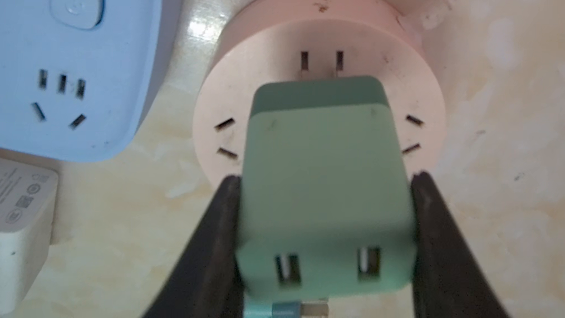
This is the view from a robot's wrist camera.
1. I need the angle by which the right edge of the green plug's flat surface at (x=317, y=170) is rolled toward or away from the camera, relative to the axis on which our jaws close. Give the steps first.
Normal (right, down, forward): [-0.09, -0.60, -0.80]
Line between the fingertips: [1.00, 0.01, -0.09]
Result: 1° toward
